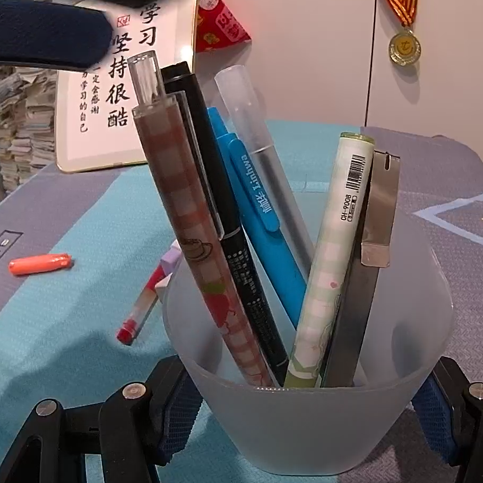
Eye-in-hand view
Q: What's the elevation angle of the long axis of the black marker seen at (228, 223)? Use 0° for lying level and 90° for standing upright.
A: 69 degrees
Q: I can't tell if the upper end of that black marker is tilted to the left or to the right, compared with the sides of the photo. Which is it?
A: left
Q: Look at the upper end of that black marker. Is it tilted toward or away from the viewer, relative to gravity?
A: away
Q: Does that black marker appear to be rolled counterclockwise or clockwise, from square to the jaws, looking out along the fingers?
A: CCW
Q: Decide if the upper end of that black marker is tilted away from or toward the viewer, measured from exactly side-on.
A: toward
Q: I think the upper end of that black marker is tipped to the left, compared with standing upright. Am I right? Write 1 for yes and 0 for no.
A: 1
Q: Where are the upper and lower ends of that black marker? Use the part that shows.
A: (185, 61) and (285, 383)
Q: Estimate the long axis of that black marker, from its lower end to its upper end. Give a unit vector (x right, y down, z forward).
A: (-0.29, -0.90, -0.32)
